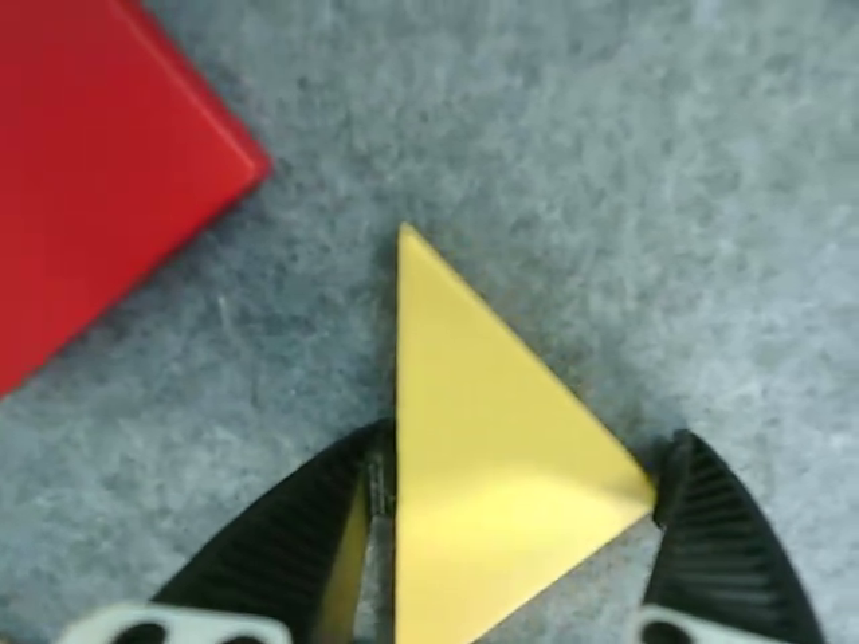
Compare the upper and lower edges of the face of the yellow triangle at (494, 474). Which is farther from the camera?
the lower edge
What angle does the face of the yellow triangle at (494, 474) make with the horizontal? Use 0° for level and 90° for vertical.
2 degrees
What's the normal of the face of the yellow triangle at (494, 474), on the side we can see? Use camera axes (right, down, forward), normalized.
(-0.07, 0.31, -0.95)
